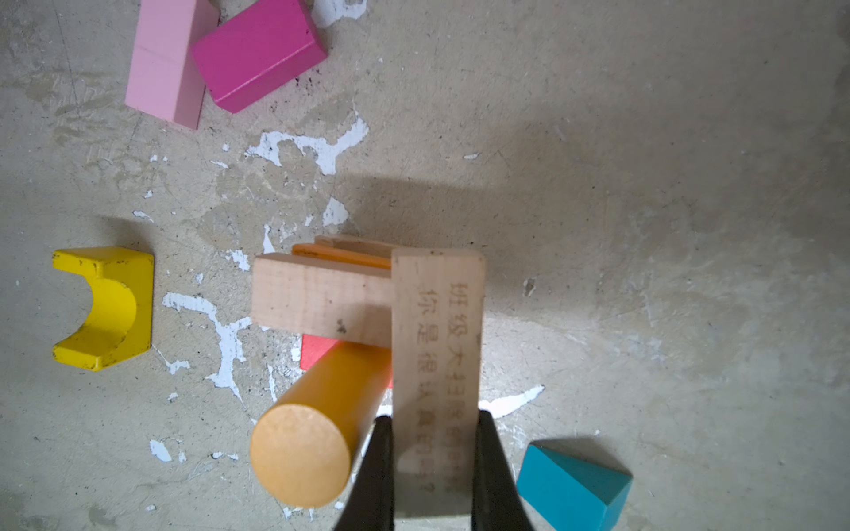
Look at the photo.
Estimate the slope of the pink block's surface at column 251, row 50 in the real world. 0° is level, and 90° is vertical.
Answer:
2°
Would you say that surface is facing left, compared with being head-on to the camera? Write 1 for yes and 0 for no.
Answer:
1
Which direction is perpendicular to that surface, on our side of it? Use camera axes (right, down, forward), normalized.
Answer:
x=-0.12, y=0.15, z=-0.98
